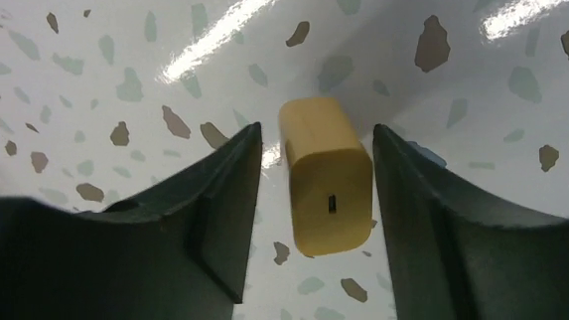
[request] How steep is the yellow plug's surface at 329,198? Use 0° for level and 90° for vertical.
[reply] 27°
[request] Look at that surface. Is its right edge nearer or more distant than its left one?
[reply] more distant
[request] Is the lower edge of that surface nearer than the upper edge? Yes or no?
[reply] no
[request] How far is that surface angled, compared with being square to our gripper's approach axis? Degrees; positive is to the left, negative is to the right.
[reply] -14
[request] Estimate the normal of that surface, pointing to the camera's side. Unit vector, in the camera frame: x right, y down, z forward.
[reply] (0.12, 0.49, -0.86)
